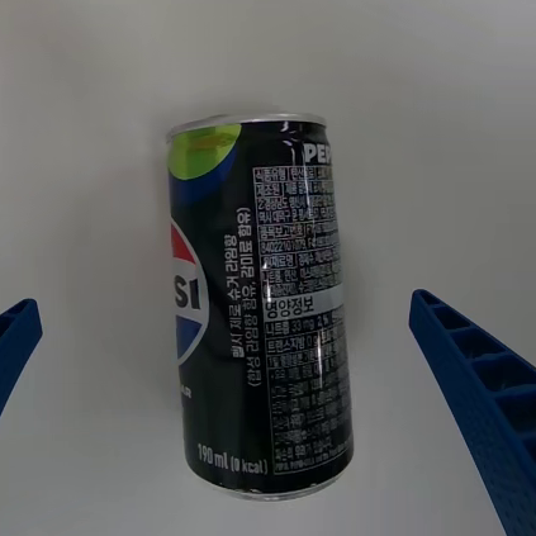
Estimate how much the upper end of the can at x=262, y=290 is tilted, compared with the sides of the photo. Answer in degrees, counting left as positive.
5
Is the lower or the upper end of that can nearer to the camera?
upper
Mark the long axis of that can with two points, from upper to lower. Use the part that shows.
x=246, y=114 and x=280, y=498
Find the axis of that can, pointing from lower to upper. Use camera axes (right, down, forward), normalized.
x=-0.08, y=-0.99, z=-0.13
